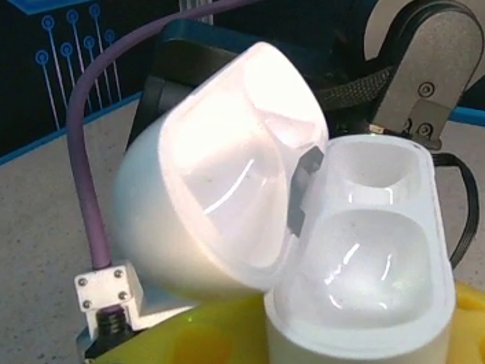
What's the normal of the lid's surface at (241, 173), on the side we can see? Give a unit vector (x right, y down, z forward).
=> [0.72, -0.42, -0.55]
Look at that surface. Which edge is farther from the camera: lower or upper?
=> Upper
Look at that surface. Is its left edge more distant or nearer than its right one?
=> Nearer
